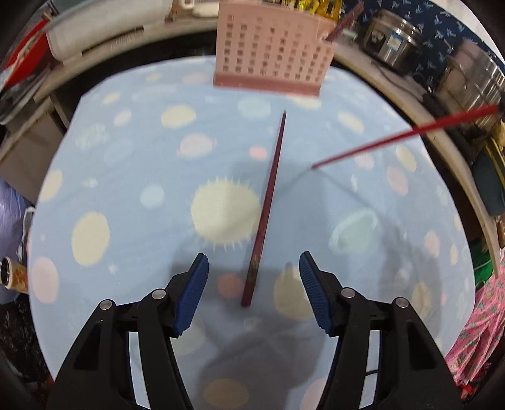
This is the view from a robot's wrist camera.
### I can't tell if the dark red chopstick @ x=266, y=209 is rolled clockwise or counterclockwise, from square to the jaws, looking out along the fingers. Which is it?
clockwise

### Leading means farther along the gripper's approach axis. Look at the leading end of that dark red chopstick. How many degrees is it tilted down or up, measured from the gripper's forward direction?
46° up

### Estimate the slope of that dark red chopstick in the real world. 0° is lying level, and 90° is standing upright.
0°

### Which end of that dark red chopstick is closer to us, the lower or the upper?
the lower end

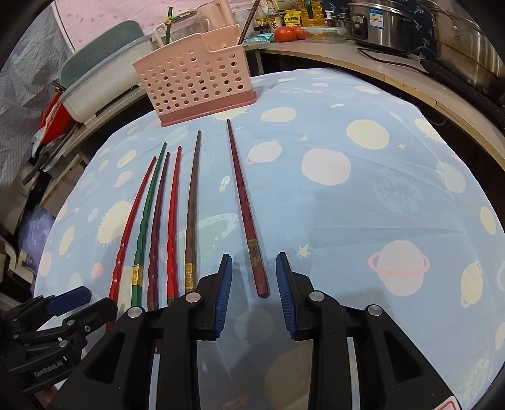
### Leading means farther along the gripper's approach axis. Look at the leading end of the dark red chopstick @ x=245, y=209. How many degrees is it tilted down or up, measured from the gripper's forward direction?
37° up

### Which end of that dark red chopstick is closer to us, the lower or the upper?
the lower end

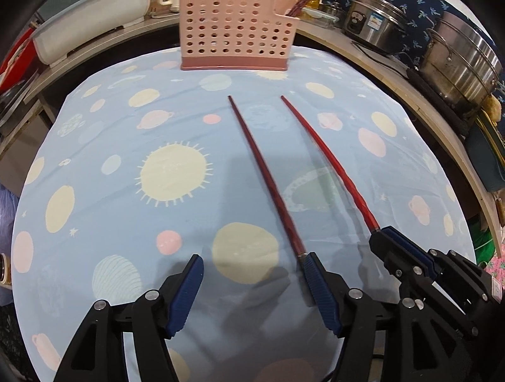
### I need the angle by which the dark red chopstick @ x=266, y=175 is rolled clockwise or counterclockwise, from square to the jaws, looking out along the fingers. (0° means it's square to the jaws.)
24° counterclockwise

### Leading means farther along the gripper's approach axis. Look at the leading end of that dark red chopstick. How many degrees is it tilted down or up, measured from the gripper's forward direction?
49° up

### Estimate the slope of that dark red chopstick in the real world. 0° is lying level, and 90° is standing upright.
1°

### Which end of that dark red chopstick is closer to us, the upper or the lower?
the lower end

